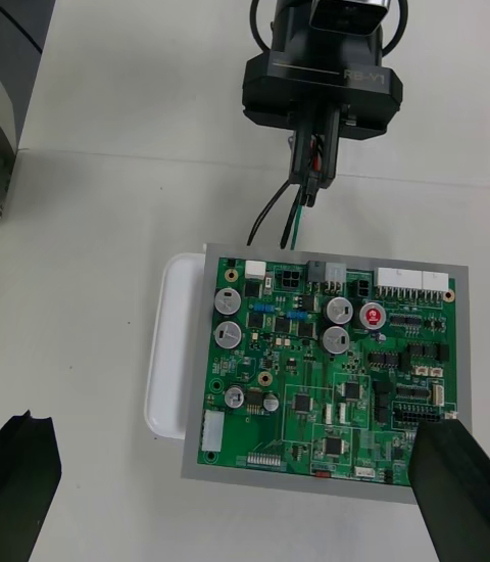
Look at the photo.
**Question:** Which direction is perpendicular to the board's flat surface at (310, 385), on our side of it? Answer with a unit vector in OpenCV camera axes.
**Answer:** (-0.01, -0.09, -1.00)

